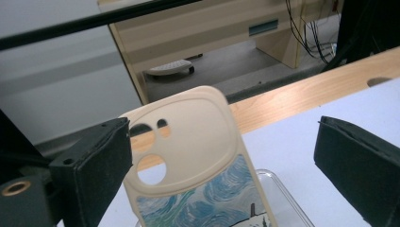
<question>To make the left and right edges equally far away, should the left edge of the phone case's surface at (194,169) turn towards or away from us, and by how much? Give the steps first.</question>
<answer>Normal (right, down, forward): x=0.06, y=-0.20, z=-0.98
Result: Turn it 2° away from us</answer>
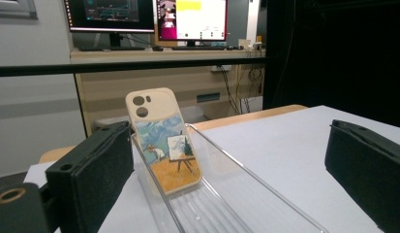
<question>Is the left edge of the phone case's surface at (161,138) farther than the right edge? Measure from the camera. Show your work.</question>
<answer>Normal (right, down, forward): x=0.31, y=-0.45, z=-0.83
Result: No</answer>
